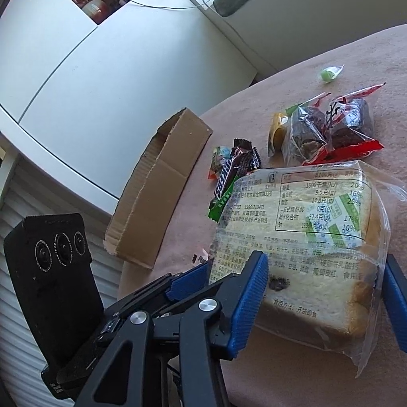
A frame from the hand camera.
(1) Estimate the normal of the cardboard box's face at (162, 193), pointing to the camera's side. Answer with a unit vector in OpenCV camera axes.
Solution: (0.56, 0.02, -0.83)
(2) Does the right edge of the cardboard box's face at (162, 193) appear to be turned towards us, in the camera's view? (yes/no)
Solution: no
